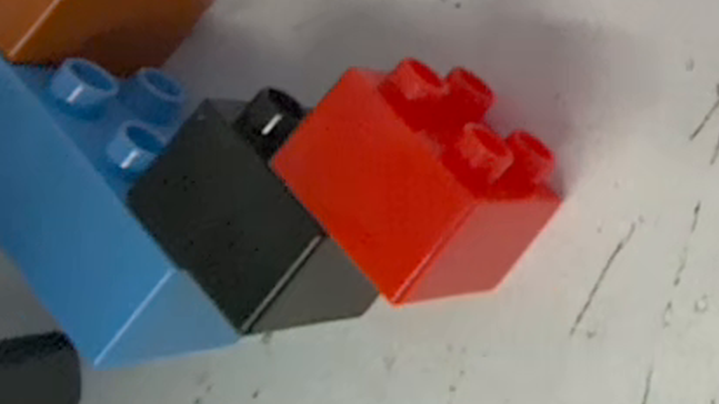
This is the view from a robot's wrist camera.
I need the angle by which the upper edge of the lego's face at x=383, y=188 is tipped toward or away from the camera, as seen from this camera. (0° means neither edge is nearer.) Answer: 0 degrees
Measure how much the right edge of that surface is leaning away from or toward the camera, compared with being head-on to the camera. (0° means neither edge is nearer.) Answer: Toward by 32 degrees
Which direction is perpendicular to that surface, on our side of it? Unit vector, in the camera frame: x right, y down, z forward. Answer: x=-0.54, y=0.01, z=-0.84
